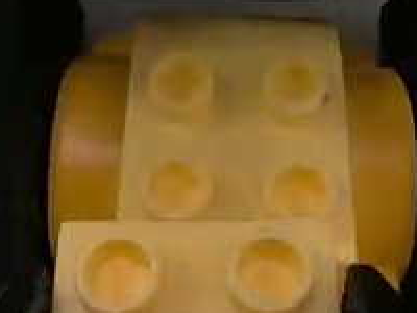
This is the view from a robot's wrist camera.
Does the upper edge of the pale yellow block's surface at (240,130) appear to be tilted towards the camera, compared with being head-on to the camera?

no

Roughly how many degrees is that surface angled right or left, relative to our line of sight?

5° right

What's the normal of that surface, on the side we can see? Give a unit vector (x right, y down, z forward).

[0.04, -0.35, -0.94]

